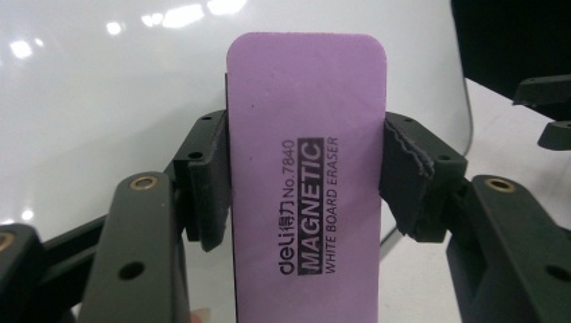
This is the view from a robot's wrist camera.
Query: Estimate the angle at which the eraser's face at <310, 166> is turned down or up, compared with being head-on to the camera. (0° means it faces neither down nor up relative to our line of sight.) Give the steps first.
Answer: Normal (right, down, forward): x=0.06, y=0.08, z=-0.99
Result: 6° down
